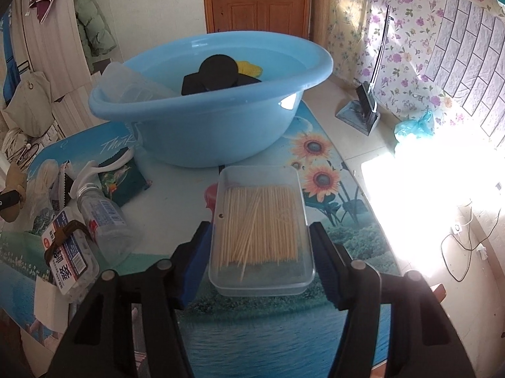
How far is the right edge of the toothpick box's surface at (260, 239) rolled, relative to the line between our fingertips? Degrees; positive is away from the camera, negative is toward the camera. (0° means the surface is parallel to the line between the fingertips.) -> 0
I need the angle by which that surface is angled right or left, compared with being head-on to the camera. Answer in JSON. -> {"direction": "none", "degrees": 0}
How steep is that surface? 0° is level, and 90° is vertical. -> 1 degree
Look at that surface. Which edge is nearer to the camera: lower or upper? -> the lower edge
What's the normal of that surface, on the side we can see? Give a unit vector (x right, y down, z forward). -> [-0.04, -0.62, -0.78]
